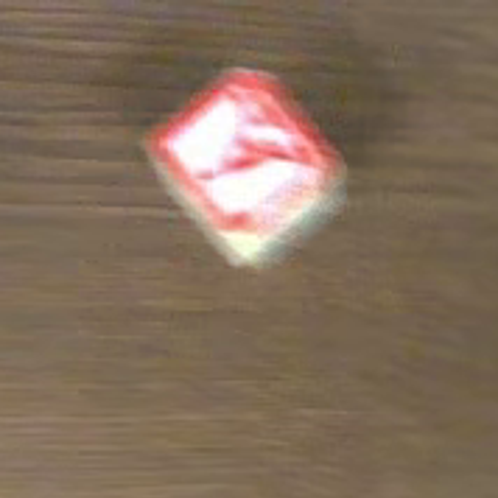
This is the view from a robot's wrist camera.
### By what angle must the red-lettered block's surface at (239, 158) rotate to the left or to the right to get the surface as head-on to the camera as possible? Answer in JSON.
{"turn": "right", "degrees": 5}

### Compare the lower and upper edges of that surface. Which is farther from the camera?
the upper edge

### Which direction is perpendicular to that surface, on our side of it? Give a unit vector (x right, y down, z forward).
x=-0.08, y=-0.23, z=-0.97

